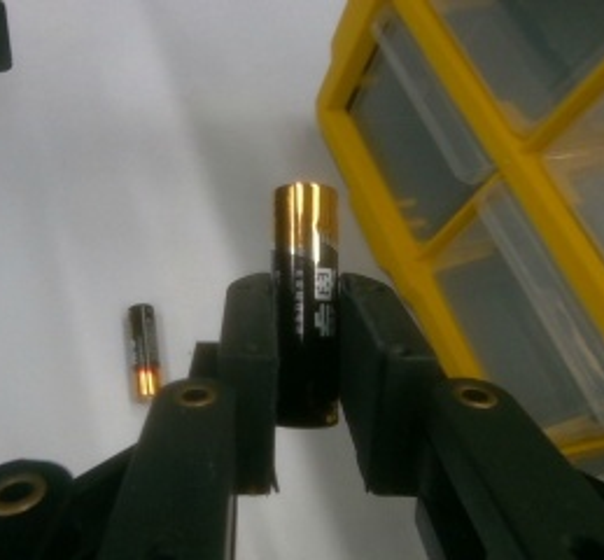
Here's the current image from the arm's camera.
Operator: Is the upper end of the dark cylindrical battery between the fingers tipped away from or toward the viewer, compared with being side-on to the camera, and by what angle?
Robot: 0 deg
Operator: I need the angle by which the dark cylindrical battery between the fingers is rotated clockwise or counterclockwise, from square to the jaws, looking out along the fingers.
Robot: CCW by 1 deg
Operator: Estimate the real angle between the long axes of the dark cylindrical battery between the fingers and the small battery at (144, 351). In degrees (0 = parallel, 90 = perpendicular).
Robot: 22 deg
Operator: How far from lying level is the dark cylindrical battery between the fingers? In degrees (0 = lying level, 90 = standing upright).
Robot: 24 deg
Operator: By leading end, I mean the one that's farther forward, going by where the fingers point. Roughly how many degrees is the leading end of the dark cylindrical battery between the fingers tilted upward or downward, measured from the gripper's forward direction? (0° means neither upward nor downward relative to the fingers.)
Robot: Up by 70 deg
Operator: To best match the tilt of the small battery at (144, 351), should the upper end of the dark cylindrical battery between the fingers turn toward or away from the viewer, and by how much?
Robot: Turn it away from the viewer by 19 deg
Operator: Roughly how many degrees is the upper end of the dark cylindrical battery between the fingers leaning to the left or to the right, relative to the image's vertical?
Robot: 0 deg
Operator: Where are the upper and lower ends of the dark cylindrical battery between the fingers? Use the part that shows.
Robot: (308, 182) and (310, 426)
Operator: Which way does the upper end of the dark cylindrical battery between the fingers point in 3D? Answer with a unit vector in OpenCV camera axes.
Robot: (-0.01, -1.00, 0.04)
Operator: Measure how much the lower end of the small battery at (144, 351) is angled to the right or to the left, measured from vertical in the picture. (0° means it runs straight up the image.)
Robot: Right by 4 deg
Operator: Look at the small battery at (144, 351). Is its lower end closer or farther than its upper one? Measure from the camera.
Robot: Closer
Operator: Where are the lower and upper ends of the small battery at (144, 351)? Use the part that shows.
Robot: (147, 400) and (140, 304)
